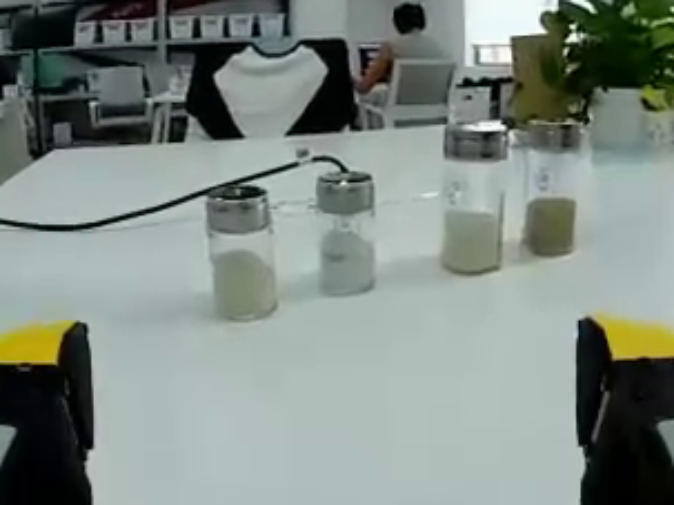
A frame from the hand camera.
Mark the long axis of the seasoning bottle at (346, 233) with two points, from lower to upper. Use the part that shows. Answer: (349, 294) and (344, 172)
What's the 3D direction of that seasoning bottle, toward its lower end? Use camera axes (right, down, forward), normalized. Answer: (0.04, 0.94, 0.35)
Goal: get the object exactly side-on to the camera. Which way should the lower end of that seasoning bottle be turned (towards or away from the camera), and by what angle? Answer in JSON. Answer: {"turn": "towards", "degrees": 18}
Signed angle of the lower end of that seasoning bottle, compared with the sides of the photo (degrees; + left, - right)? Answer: -2
